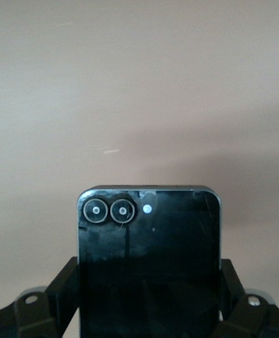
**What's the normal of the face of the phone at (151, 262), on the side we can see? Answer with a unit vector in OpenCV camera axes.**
(-0.08, 0.04, -1.00)

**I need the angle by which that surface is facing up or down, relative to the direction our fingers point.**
4 degrees up

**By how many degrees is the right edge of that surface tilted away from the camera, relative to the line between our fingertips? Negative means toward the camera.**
1

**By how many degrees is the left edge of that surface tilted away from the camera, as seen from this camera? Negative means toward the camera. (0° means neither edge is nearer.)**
2

